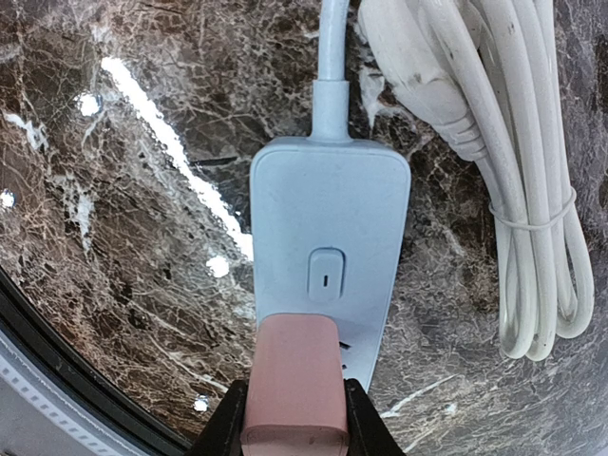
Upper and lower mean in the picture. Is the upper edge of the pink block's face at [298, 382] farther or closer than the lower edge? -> farther
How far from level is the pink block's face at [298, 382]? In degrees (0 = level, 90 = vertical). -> 84 degrees
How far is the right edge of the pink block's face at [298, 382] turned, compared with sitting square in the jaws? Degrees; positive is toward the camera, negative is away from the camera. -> -2
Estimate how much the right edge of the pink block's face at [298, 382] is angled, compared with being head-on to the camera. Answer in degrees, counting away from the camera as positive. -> 3
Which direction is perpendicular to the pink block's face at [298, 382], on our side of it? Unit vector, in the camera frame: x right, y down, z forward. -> x=0.04, y=-0.86, z=-0.50
